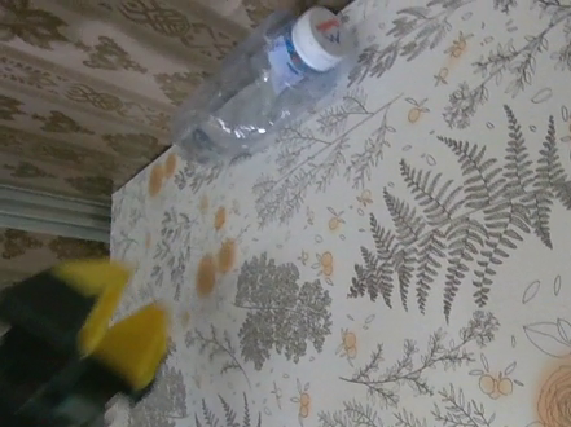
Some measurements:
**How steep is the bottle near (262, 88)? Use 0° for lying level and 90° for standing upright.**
2 degrees

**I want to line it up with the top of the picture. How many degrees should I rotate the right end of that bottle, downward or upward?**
turn it 39 degrees downward

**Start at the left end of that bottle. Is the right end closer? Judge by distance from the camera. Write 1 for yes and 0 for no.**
1

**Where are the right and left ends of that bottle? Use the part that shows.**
(344, 23) and (181, 154)

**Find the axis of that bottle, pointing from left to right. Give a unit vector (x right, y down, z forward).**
x=0.53, y=-0.25, z=-0.81

